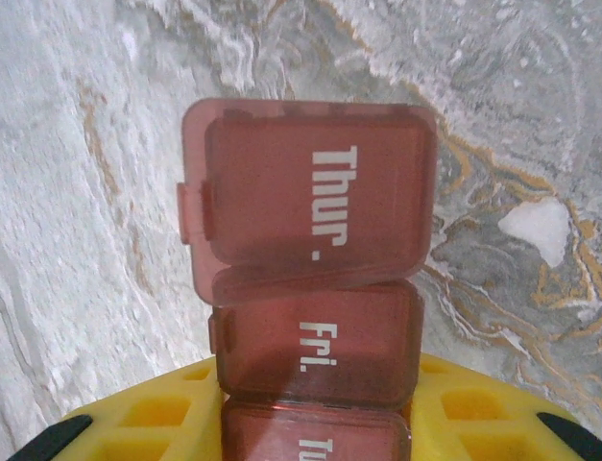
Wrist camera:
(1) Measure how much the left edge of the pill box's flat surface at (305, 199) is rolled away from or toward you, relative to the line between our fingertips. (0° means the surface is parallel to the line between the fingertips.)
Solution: away by 7 degrees
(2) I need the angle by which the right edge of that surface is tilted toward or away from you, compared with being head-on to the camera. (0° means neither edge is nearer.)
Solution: toward by 7 degrees
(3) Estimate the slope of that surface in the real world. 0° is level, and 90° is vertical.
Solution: 21 degrees
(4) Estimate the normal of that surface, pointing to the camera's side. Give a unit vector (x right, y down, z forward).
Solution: [-0.13, 0.21, -0.97]
